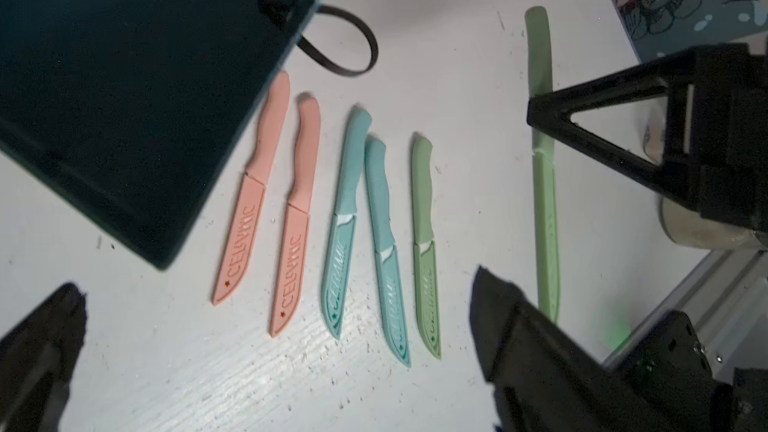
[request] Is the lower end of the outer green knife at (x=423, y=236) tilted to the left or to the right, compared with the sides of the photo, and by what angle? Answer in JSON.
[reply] {"direction": "right", "degrees": 3}
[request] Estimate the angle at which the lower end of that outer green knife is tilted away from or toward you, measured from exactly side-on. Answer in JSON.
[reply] {"direction": "away", "degrees": 4}
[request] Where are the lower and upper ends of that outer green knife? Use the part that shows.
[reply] (x=430, y=357) and (x=418, y=134)
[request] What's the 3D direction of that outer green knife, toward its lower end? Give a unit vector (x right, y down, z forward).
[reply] [-0.01, 1.00, 0.04]
